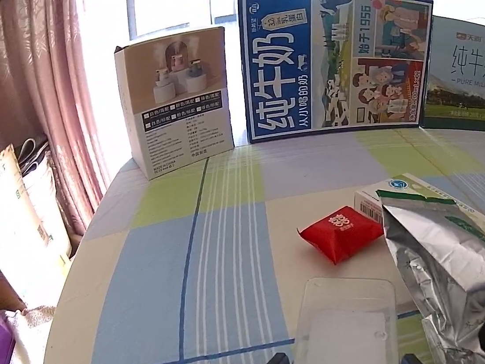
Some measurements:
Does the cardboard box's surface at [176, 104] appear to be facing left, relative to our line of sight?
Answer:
no
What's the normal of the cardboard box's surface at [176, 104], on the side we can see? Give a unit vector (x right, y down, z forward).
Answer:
[0.44, 0.34, -0.83]
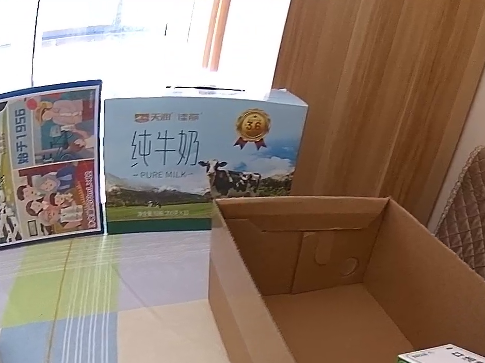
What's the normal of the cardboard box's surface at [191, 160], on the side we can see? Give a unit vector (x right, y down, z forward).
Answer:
[0.17, 0.37, -0.91]
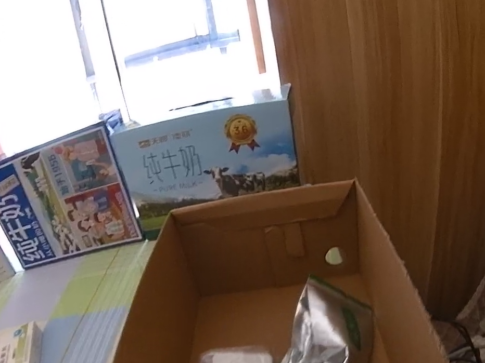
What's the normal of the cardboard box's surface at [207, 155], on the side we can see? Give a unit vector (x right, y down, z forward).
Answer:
[-0.15, 0.38, -0.91]
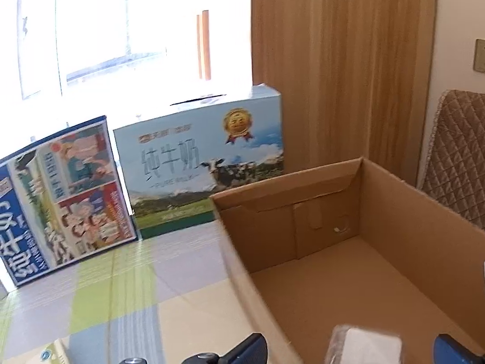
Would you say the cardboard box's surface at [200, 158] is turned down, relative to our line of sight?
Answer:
yes
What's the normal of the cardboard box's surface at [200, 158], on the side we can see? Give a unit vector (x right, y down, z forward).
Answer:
[0.18, 0.37, -0.91]
